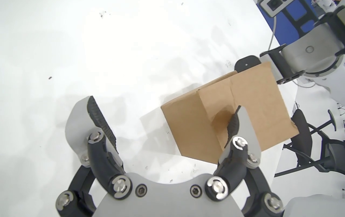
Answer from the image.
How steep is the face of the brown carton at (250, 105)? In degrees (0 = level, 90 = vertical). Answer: 28 degrees
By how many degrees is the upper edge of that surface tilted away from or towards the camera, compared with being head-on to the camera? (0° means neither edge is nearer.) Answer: towards by 3 degrees
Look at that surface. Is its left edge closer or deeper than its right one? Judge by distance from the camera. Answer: closer
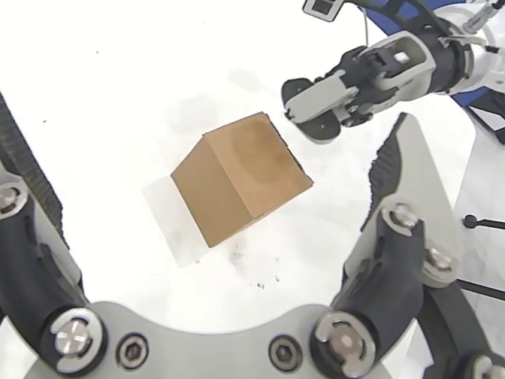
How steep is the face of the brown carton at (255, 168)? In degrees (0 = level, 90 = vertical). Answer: 7 degrees
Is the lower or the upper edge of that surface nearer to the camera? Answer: lower
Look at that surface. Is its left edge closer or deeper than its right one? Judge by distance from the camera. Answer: closer
